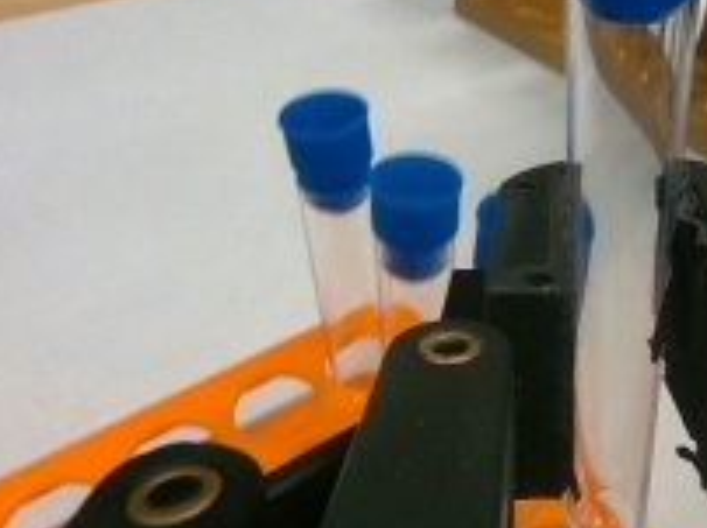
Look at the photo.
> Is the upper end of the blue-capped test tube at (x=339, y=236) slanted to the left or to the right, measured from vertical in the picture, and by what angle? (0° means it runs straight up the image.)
Left by 9°
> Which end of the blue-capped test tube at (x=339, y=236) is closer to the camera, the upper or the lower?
Upper
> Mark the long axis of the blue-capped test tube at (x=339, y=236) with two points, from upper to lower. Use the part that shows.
(x=317, y=92) and (x=362, y=380)
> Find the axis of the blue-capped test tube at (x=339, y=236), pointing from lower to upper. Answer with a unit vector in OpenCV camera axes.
(-0.11, -0.71, -0.70)
